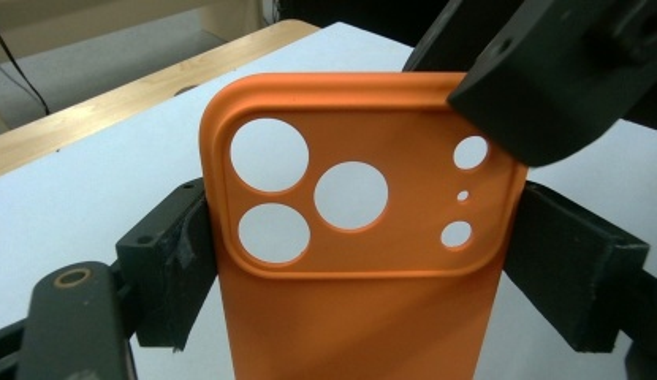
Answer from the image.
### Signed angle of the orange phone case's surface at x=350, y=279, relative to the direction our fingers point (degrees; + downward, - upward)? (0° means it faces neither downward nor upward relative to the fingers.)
4

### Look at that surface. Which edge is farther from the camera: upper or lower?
The lower edge

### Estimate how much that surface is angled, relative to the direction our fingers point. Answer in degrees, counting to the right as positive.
1

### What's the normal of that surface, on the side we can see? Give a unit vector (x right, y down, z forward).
x=0.04, y=0.36, z=-0.93

